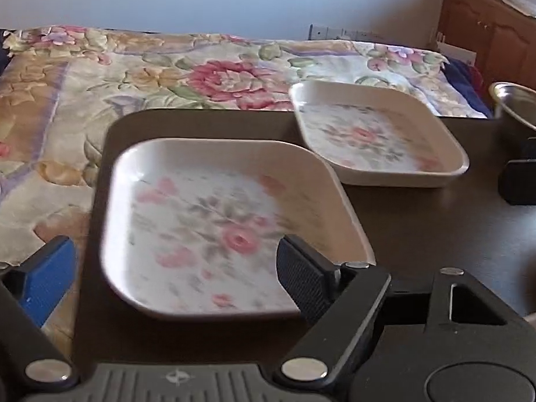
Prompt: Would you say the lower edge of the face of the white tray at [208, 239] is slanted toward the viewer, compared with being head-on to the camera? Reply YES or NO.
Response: YES

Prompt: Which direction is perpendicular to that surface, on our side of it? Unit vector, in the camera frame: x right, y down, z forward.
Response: x=0.18, y=-0.74, z=-0.65

